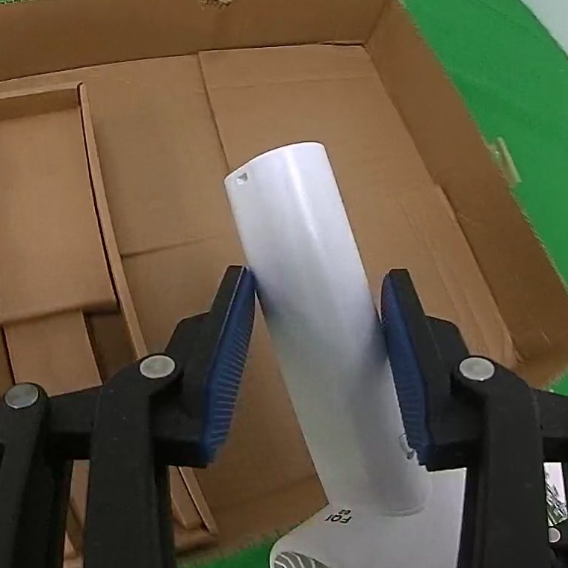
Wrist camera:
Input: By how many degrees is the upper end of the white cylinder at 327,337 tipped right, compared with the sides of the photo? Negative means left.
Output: -16
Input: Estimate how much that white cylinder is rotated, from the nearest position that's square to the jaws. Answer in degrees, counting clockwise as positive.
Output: -18
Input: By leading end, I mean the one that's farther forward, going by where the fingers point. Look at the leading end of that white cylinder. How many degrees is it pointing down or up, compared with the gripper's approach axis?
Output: up by 59 deg
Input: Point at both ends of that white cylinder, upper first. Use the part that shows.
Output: 274,149 and 384,521
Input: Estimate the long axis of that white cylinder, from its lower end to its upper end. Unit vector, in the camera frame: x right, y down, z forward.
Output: [-0.26, -0.96, 0.01]
